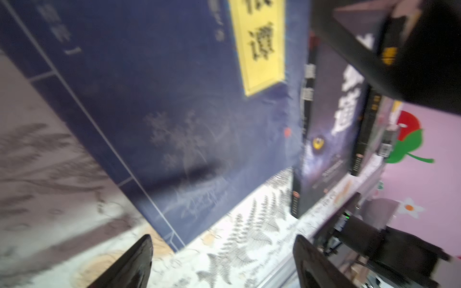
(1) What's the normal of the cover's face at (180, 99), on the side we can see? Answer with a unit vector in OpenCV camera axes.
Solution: [0.52, 0.38, -0.76]
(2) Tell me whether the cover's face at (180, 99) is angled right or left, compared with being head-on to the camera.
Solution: Right
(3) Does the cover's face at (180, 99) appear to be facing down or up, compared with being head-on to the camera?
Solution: Down
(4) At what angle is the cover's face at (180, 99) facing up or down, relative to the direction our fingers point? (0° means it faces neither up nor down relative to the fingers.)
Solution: 1 degree down
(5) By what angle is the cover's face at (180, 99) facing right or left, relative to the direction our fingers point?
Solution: 29 degrees right
